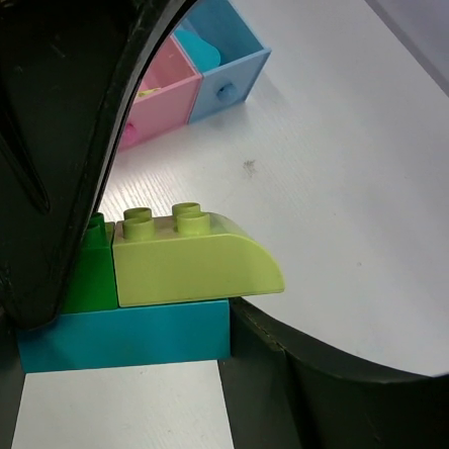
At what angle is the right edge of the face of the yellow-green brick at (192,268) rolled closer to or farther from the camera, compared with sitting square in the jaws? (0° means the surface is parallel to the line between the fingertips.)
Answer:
1° farther
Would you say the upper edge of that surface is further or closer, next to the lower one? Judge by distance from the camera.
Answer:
Closer
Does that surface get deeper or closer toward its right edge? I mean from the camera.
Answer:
Deeper
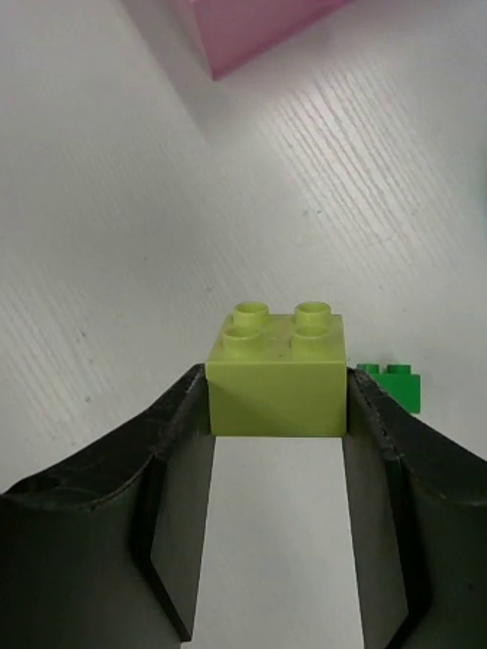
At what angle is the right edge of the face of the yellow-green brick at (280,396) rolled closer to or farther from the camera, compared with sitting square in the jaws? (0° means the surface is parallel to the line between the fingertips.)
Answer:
2° closer
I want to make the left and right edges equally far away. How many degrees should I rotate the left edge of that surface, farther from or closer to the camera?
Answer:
Turn it 3° closer to the camera
